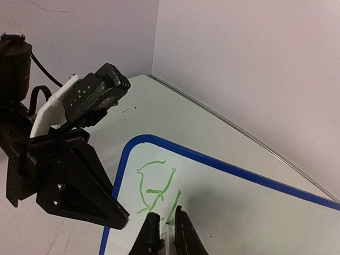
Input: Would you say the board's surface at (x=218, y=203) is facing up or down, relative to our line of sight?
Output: Down
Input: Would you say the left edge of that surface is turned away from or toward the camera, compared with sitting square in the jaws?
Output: Away from the camera
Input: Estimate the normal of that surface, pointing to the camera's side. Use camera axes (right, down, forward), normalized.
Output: [-0.25, 0.10, -0.96]
